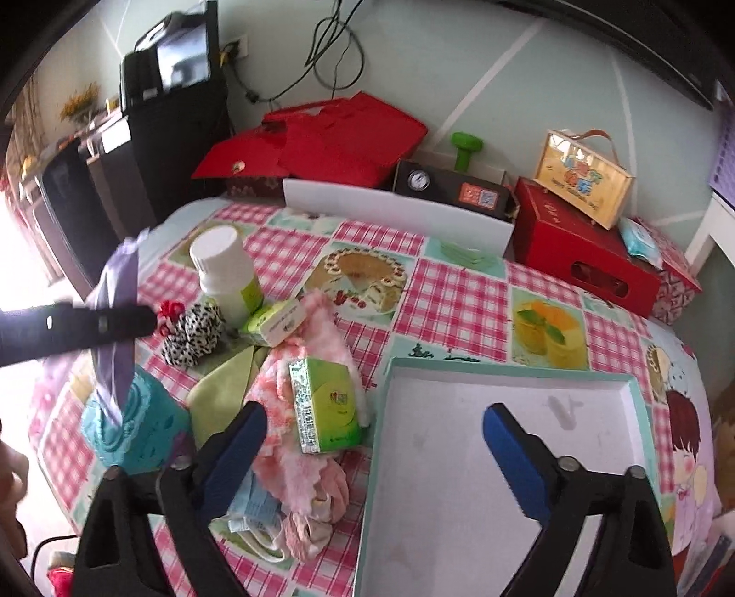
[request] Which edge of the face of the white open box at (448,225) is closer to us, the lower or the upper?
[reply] The upper edge
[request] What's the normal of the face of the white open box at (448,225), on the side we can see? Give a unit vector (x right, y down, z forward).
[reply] (-0.32, 0.50, -0.80)
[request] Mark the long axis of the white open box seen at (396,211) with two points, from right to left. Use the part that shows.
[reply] (509,243) and (281,193)
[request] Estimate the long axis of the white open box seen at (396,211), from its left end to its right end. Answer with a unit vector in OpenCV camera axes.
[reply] (0.93, 0.28, -0.24)
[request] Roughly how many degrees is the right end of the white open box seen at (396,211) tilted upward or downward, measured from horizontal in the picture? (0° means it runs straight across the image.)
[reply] 13 degrees downward
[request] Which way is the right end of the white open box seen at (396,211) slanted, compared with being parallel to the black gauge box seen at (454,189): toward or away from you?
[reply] Toward me
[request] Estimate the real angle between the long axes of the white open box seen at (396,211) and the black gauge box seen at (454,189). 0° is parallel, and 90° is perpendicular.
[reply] 9 degrees
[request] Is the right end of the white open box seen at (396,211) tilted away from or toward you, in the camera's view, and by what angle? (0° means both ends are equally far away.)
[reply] 15 degrees toward me
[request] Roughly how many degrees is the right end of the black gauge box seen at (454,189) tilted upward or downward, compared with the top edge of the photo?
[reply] 16 degrees downward
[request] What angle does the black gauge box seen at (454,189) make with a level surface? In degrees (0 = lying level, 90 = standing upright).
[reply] 5 degrees
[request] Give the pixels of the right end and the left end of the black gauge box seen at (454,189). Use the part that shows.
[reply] (513,208) and (394,175)
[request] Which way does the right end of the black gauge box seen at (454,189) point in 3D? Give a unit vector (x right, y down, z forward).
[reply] (0.97, 0.23, -0.09)
